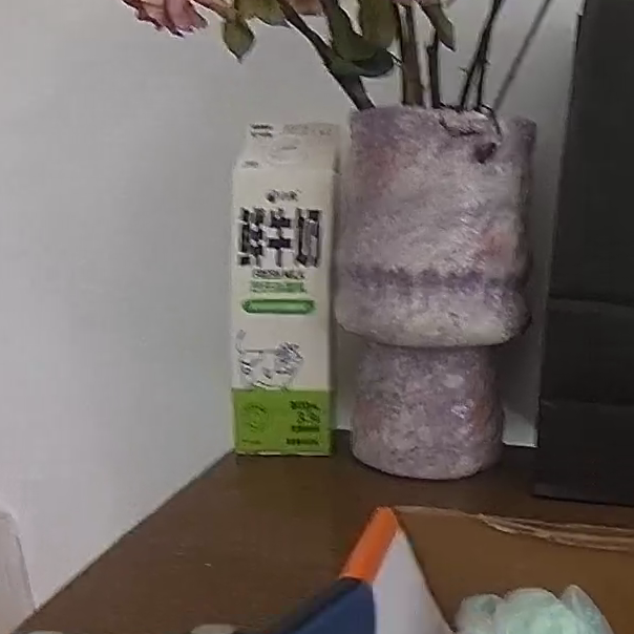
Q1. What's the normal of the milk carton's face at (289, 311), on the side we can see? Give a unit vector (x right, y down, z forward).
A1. (-0.13, 0.16, -0.98)

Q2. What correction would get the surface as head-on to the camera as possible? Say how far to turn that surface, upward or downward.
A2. Turn it up by 9 deg

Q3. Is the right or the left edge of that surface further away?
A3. Left

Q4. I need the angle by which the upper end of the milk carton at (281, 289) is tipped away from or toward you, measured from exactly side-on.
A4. Toward by 7 deg

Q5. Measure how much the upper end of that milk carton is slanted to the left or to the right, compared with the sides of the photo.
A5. Right by 2 deg

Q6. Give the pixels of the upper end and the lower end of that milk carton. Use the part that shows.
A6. (291, 121) and (281, 457)

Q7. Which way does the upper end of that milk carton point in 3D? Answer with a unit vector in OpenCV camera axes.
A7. (0.02, -0.99, -0.16)

